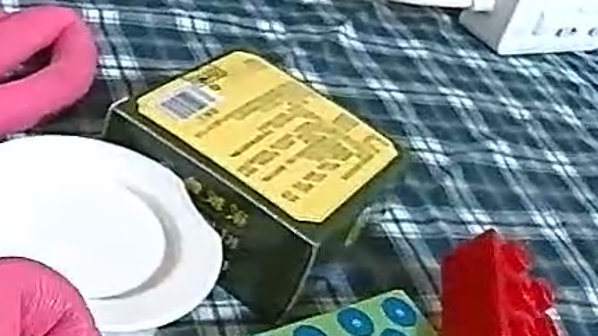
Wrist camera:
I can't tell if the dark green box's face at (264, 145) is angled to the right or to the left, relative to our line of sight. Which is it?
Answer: Right
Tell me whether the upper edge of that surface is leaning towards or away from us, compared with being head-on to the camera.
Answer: Away
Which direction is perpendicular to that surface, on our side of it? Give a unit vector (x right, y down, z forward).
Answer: x=0.35, y=-0.75, z=-0.56
